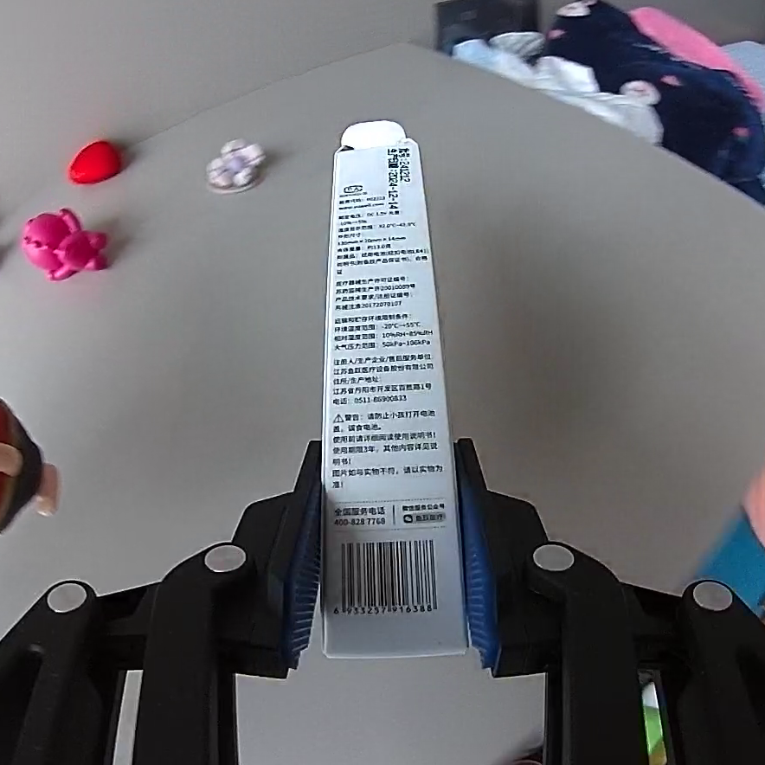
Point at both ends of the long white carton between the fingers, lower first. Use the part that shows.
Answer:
(391, 658) and (381, 129)
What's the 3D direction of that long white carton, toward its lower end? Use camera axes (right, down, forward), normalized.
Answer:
x=0.01, y=0.89, z=-0.45
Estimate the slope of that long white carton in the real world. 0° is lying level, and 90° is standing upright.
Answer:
9 degrees.
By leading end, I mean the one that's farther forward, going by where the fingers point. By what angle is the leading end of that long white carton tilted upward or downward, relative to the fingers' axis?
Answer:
Up by 43 degrees.
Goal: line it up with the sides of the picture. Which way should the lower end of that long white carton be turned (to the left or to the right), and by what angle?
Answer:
Turn it left by 1 degree.
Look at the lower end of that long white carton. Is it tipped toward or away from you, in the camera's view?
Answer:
Toward.
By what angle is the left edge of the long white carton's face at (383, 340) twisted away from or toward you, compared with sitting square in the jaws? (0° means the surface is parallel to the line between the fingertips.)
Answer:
Away by 5 degrees.
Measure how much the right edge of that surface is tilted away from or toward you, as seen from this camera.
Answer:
Toward by 6 degrees.
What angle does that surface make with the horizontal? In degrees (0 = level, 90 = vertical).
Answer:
7 degrees.
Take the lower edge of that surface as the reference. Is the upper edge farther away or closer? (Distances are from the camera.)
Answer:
Farther away.
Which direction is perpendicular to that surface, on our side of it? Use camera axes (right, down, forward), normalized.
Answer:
x=-0.09, y=-0.47, z=-0.88
